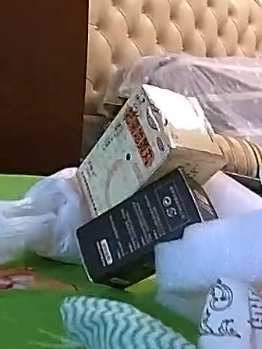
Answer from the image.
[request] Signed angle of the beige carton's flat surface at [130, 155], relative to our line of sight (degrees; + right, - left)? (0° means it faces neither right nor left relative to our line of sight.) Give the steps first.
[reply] Normal (right, down, forward): x=-0.80, y=-0.07, z=-0.60
Result: -53
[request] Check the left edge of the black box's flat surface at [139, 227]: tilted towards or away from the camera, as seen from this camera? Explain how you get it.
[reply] Normal (right, down, forward): x=-0.53, y=-0.31, z=-0.79
Result: Away
